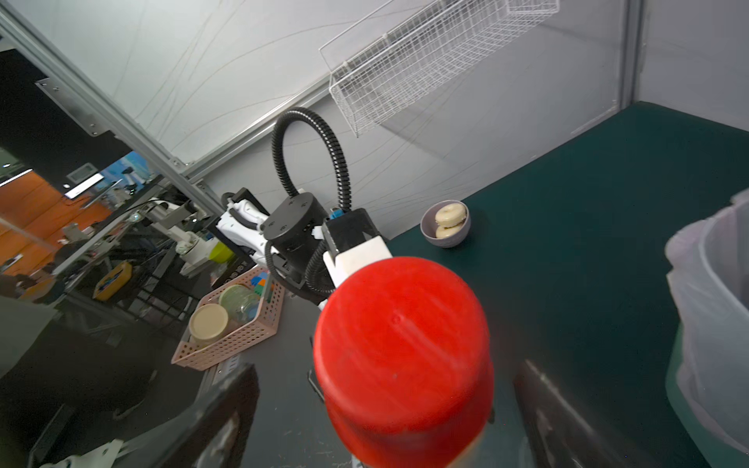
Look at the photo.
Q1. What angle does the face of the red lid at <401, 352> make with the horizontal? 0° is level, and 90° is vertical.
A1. 17°

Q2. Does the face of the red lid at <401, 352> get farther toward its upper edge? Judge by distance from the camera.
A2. yes

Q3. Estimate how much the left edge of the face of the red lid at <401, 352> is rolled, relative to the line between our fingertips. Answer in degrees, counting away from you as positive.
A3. 9

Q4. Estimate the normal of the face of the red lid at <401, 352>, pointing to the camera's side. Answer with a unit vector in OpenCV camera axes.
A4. [-0.17, -0.71, -0.68]

